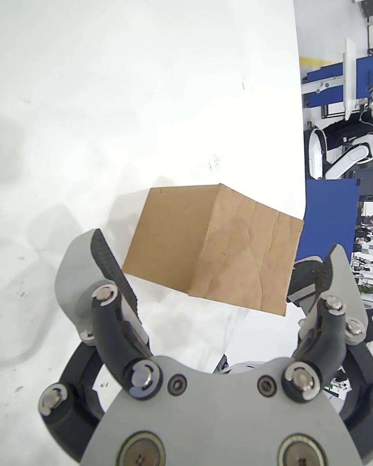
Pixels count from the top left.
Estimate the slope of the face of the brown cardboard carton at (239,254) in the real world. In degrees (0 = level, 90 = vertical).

26 degrees.

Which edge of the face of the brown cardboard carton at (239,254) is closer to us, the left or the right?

The left edge.

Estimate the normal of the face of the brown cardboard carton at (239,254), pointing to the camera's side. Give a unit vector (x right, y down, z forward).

x=0.35, y=0.03, z=-0.94

